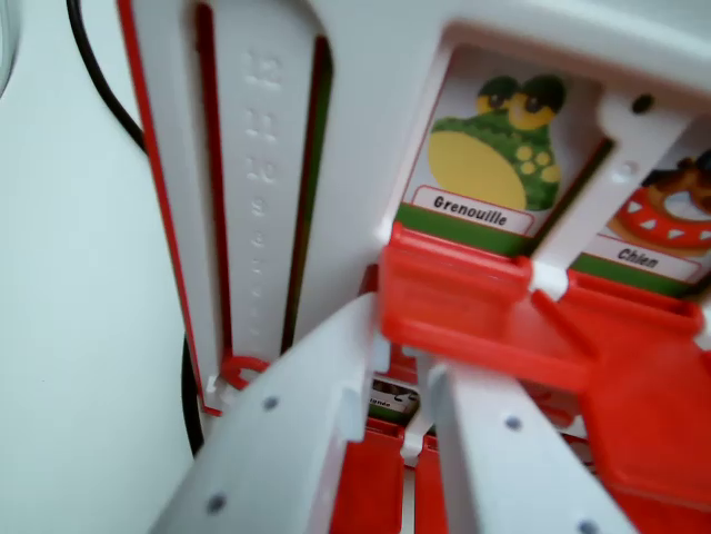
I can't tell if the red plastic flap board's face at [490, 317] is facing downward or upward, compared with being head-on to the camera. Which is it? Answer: upward
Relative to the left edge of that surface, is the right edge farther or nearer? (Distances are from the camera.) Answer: farther
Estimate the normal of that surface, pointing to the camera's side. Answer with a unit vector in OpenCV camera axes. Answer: x=0.22, y=-0.87, z=-0.43
